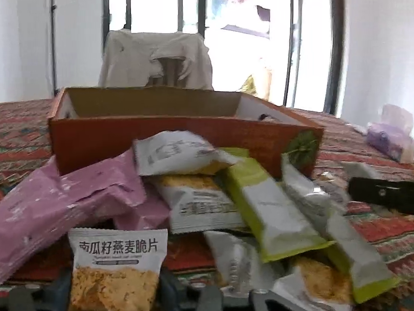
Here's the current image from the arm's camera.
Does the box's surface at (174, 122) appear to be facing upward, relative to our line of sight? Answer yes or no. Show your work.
Normal (right, down, forward): x=0.38, y=0.42, z=-0.83
Result: no
